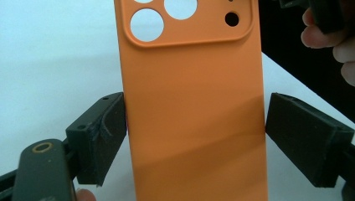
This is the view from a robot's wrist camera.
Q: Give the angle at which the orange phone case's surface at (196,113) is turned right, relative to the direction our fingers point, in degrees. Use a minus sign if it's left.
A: 2
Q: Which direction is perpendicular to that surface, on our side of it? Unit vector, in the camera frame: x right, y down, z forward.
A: (0.03, -0.03, -1.00)
